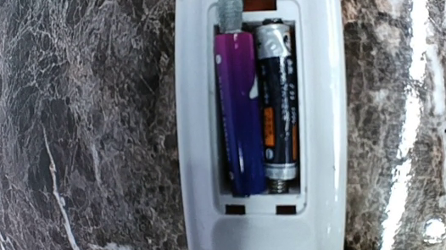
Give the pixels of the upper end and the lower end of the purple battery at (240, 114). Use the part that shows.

(233, 33) and (248, 195)

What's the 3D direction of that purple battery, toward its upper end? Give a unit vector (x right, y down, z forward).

[-0.10, -0.99, -0.10]

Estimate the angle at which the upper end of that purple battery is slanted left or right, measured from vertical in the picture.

left by 5 degrees

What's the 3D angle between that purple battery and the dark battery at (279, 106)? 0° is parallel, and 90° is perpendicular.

3 degrees

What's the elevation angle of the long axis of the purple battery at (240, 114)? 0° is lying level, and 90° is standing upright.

0 degrees

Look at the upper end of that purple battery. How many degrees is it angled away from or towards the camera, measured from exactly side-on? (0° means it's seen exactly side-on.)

towards the camera by 4 degrees

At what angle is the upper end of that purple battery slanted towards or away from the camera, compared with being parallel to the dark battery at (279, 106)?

towards the camera by 1 degree

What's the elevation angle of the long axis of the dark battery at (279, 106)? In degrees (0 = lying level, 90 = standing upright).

2 degrees

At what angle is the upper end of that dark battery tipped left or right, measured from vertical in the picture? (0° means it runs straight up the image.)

left by 2 degrees

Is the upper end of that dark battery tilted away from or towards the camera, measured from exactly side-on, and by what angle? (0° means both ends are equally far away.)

towards the camera by 1 degree

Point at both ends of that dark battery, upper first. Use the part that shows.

(275, 19) and (282, 192)

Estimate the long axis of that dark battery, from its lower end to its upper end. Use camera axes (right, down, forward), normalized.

[-0.05, -1.00, -0.08]

